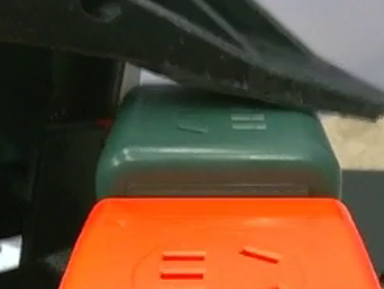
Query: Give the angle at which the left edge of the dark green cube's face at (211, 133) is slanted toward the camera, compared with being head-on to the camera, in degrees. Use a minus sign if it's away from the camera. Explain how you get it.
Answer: Normal (right, down, forward): x=0.02, y=-0.90, z=-0.43
Result: 4
